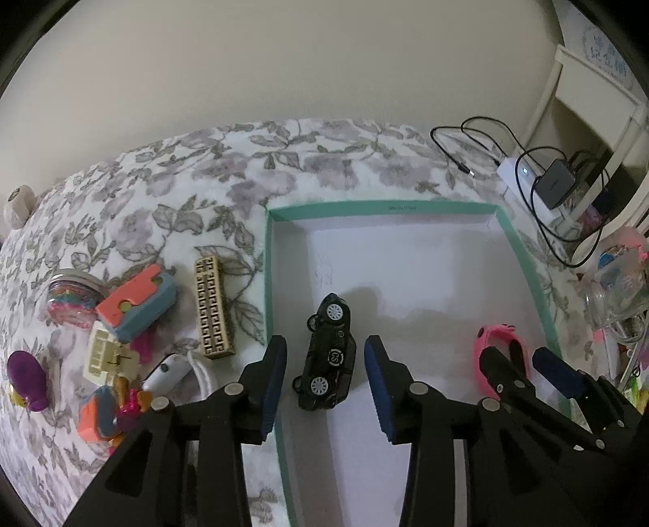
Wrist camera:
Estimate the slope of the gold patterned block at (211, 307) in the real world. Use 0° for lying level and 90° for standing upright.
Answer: 1°
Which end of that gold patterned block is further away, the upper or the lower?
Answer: upper
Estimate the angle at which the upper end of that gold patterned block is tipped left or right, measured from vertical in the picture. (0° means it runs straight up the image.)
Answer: 7° left
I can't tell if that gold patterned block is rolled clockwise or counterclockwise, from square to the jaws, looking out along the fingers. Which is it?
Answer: counterclockwise
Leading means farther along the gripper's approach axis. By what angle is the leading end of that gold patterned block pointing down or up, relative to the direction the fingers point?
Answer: 48° up
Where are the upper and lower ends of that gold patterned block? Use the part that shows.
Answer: (207, 255) and (219, 358)
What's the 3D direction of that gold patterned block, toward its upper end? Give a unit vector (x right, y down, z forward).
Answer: (-0.30, -0.83, 0.48)
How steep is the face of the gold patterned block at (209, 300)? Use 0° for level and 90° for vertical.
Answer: 2°
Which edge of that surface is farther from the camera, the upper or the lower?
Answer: upper
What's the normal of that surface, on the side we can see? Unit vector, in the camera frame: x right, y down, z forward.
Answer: (0.00, -0.51, -0.86)
